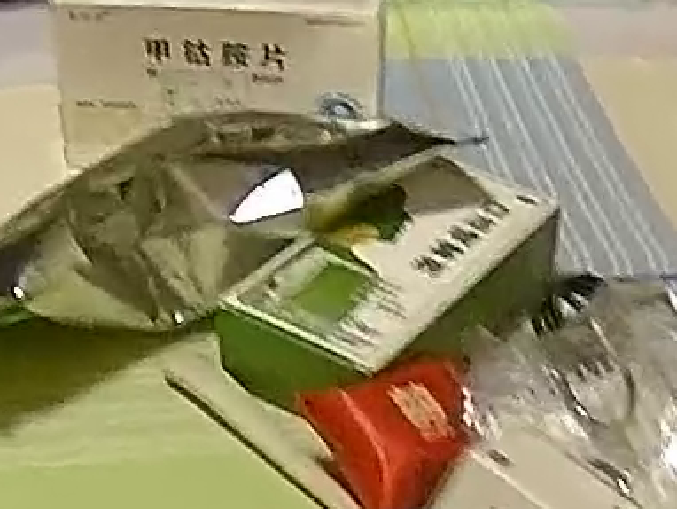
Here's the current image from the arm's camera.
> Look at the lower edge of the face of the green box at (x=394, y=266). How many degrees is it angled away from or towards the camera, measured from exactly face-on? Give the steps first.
Normal (right, down, forward): x=0.04, y=-0.82, z=-0.57
Result: 55° towards
